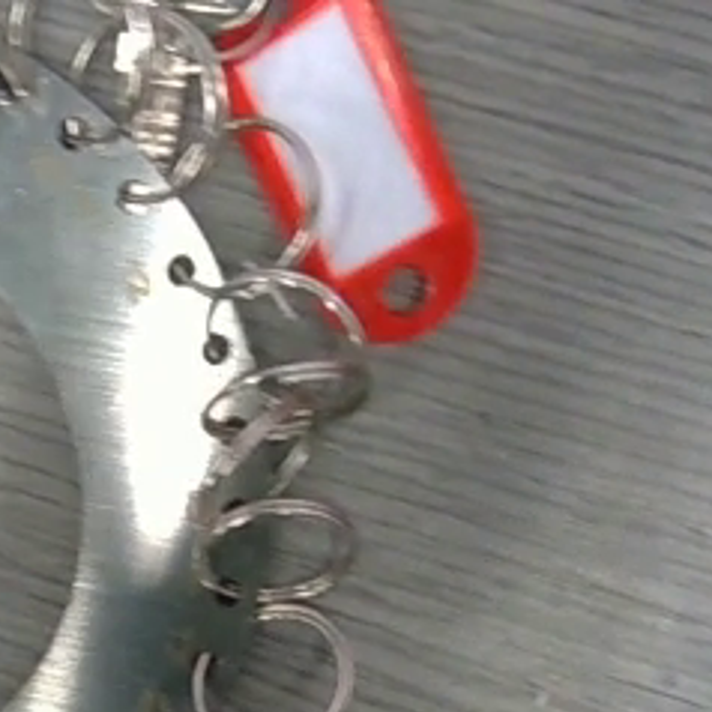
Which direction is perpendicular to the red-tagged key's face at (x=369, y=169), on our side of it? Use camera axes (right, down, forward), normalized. x=-0.01, y=0.04, z=-1.00
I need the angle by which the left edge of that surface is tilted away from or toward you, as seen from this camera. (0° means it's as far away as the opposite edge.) 0 degrees
